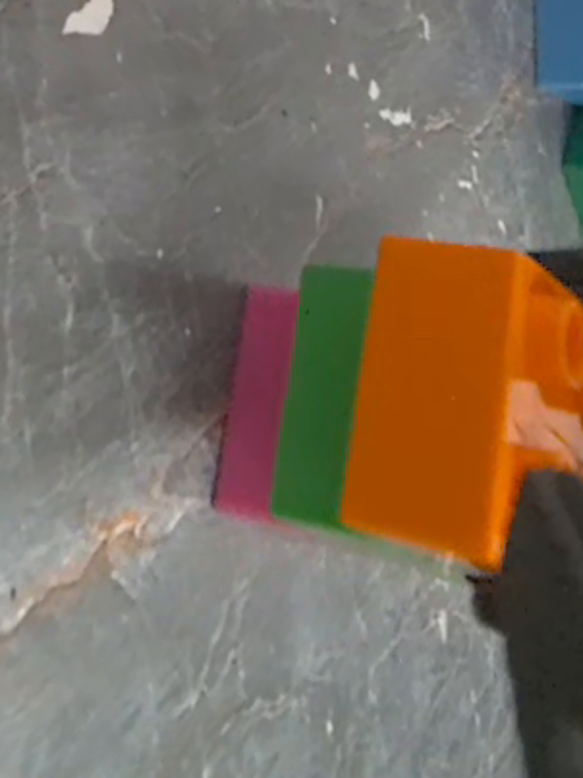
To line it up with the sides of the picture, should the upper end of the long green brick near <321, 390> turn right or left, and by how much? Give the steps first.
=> Ends: upper <337, 262>; lower <304, 526>
Result: turn it left by 7°
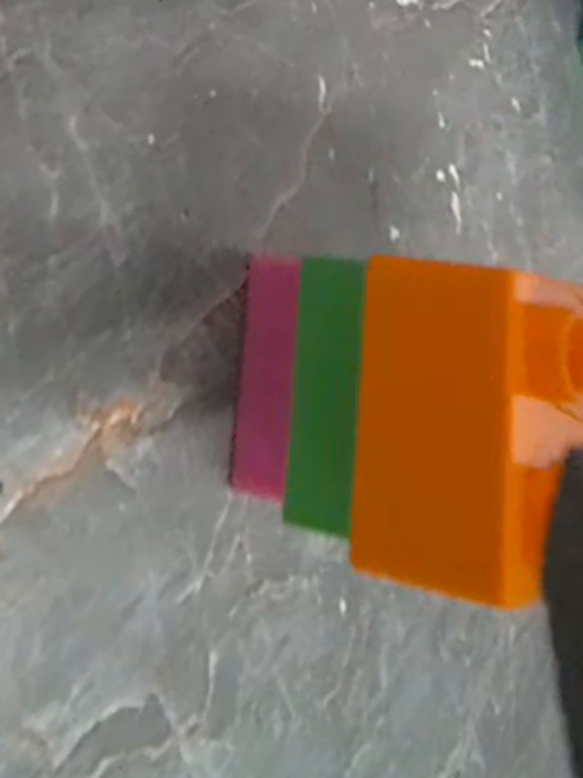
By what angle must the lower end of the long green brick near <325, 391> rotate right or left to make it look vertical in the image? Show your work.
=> Ends: lower <317, 533>; upper <333, 258>
Result: turn it right by 3°
